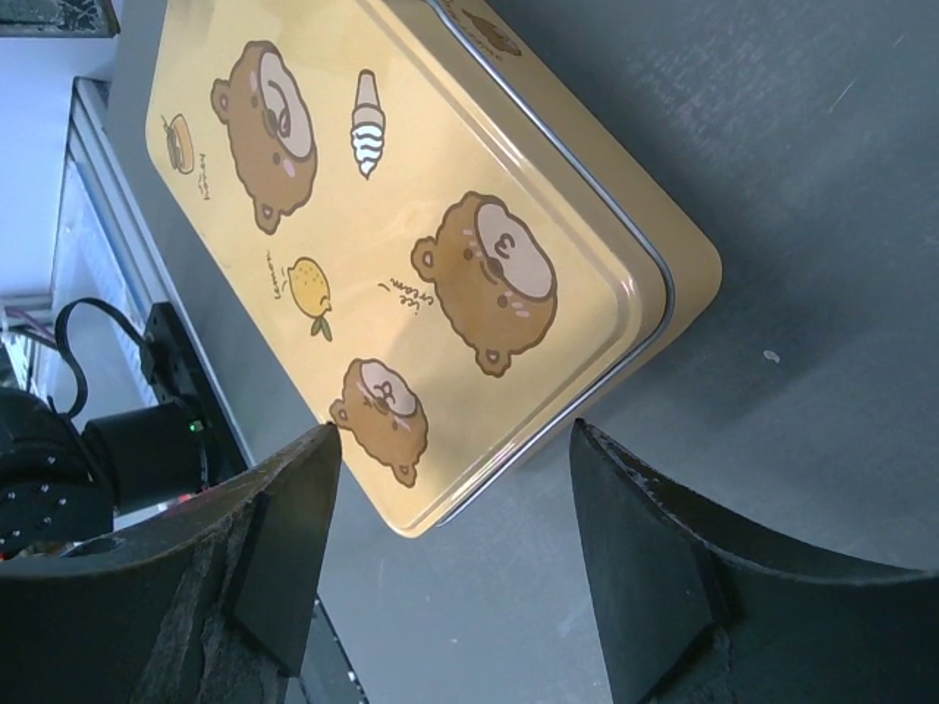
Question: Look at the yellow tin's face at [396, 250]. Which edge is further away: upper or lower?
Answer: Lower

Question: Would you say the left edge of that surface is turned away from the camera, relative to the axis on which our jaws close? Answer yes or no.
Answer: Yes

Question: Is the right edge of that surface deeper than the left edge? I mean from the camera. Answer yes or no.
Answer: No

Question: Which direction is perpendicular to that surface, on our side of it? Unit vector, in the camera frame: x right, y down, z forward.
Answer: x=-0.63, y=0.23, z=-0.74

